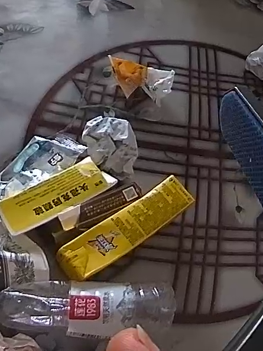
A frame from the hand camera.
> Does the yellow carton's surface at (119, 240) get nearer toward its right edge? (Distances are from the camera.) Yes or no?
no
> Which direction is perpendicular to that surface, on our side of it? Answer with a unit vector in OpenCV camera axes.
x=0.20, y=-0.36, z=-0.91
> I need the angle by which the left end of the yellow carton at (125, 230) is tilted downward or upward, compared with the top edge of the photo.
35° down
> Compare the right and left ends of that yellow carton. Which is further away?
right
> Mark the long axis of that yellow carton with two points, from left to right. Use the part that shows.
(63, 270) and (184, 186)
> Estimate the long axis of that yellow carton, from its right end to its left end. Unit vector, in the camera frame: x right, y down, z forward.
x=-0.75, y=0.54, z=-0.38
